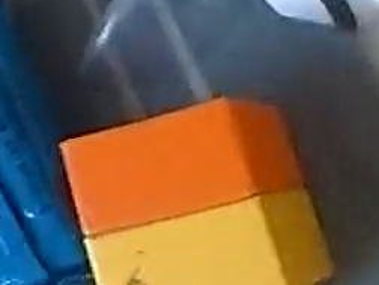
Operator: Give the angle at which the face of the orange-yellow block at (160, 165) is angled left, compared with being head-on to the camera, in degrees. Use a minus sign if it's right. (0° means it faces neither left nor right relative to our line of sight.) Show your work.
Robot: Normal (right, down, forward): (-0.37, -0.07, -0.93)
Result: 23
